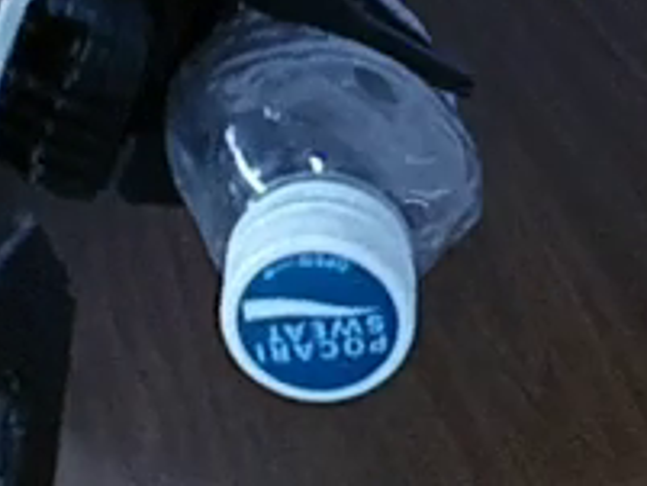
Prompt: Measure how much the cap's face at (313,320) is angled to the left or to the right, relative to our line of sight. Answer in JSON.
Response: {"direction": "left", "degrees": 4}

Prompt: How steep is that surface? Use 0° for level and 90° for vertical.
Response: 59 degrees.

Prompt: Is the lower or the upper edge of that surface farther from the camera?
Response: Lower.

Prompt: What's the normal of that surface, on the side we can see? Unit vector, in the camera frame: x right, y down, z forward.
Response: x=-0.05, y=0.41, z=-0.91

